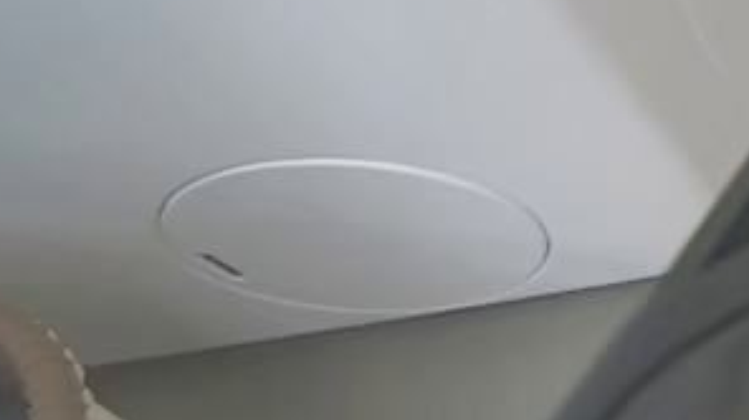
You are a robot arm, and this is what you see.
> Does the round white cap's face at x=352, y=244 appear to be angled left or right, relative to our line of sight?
left
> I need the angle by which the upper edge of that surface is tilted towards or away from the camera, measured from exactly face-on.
towards the camera by 65 deg
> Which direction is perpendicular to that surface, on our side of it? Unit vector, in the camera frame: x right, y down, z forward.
x=-0.16, y=0.89, z=-0.44
